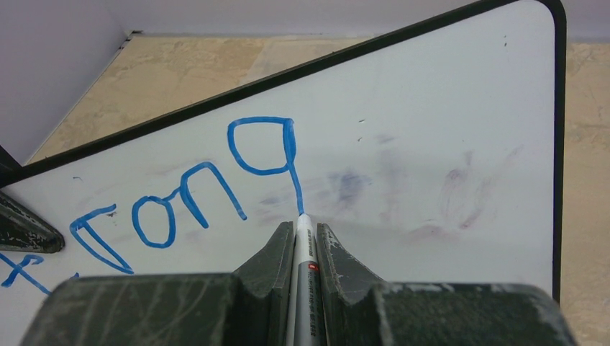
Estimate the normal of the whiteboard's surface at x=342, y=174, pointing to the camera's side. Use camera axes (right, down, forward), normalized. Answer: [0.05, 0.36, -0.93]
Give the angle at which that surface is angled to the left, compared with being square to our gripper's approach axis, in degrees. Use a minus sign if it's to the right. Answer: -4
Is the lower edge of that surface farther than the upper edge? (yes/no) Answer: Yes
